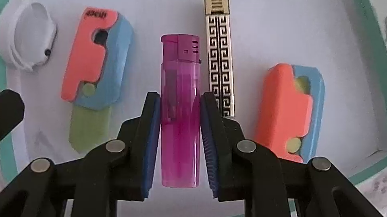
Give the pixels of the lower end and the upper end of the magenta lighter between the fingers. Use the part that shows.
x=180, y=188 and x=182, y=33
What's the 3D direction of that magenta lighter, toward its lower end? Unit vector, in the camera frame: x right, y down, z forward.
(-0.01, 0.99, 0.12)
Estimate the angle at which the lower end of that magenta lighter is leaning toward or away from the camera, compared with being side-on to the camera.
8° away from the camera
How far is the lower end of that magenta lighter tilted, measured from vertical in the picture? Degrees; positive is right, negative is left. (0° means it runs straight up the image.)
-1
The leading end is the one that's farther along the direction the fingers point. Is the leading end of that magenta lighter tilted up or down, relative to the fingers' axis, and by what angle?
65° up
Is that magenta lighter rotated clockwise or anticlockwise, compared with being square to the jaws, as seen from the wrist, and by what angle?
1° clockwise
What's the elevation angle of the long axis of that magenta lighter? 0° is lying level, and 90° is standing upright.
6°
